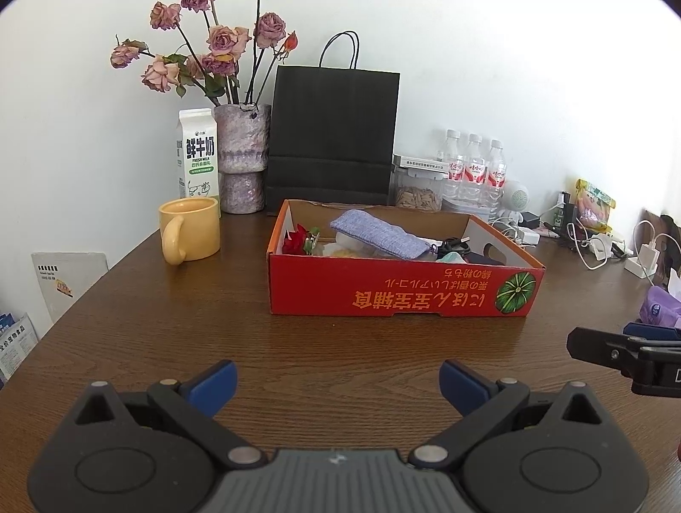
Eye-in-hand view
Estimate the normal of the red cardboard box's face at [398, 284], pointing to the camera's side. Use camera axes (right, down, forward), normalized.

[0.08, 0.43, -0.90]

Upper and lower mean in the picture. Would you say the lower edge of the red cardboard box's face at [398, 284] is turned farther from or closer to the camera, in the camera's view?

farther from the camera

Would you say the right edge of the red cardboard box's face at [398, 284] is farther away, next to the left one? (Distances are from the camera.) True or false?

true

